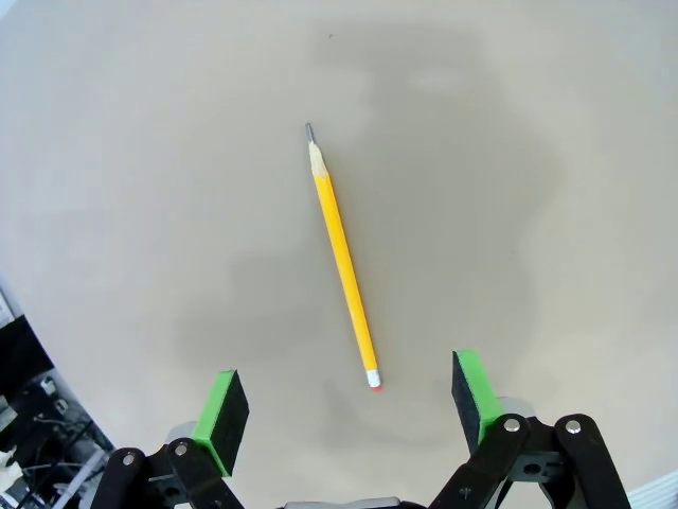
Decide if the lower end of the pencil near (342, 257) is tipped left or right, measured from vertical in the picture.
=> Right
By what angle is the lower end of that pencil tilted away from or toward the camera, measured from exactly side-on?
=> Away by 22 degrees
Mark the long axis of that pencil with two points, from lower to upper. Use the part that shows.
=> (377, 391) and (307, 124)
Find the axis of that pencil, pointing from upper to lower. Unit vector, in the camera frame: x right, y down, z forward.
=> x=0.24, y=0.92, z=0.32
